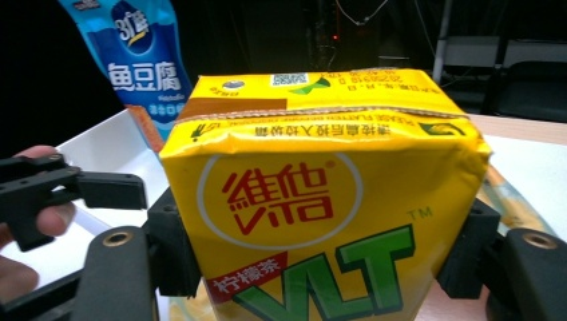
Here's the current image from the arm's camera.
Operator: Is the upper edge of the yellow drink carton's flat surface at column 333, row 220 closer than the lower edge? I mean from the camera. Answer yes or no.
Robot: yes
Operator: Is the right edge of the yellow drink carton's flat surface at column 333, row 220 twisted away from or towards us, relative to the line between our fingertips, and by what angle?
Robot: 0°
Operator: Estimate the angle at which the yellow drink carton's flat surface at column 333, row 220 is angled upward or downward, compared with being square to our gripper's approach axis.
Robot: 15° down
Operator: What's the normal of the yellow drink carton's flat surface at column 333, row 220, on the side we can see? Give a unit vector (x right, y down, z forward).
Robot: (0.00, 0.54, -0.84)
